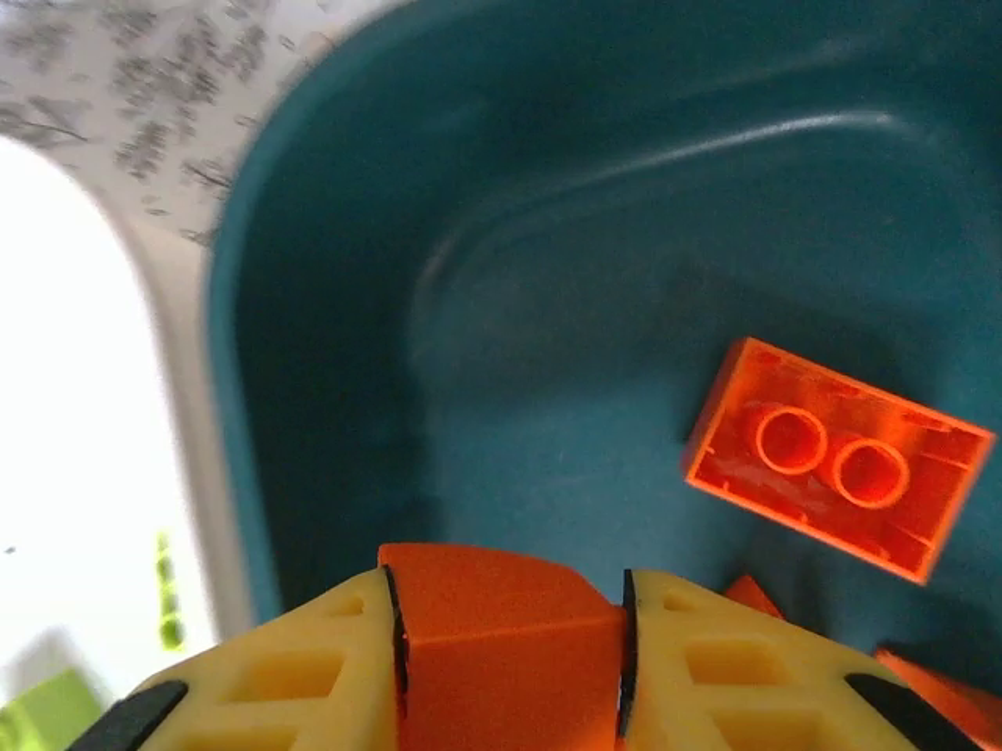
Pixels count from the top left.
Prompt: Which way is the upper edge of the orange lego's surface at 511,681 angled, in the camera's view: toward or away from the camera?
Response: Toward

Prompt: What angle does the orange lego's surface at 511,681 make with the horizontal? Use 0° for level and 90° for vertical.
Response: 27 deg

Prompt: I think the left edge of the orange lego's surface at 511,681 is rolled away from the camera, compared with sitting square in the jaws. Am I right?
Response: No

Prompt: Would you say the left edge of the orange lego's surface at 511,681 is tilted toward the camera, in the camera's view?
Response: Yes

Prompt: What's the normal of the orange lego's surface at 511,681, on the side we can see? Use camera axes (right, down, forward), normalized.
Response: [0.26, 0.14, -0.96]

